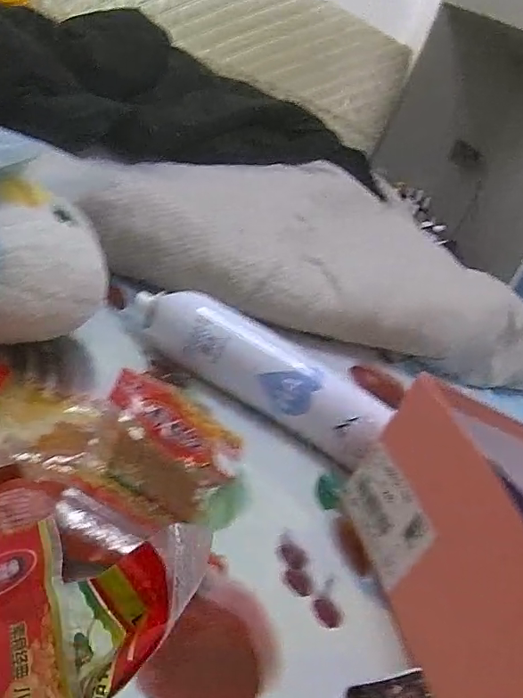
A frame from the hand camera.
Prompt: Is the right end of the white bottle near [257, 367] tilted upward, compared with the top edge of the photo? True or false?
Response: false

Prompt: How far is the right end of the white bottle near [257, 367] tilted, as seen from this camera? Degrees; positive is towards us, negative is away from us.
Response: -2

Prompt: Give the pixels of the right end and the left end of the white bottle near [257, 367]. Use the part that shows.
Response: [377, 442] and [131, 300]

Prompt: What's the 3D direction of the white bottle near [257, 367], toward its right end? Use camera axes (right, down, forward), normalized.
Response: [0.88, 0.47, 0.03]

